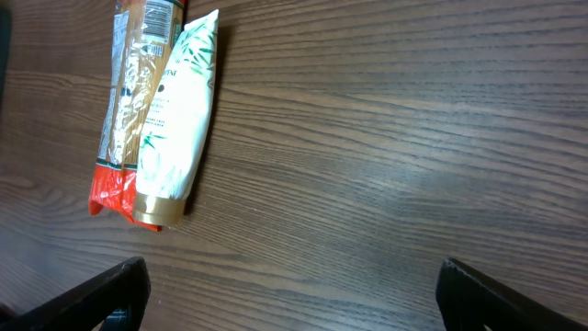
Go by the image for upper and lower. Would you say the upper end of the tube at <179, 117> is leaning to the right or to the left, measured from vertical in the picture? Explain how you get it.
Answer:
Ends: upper <206, 6>; lower <154, 224>
Result: to the right
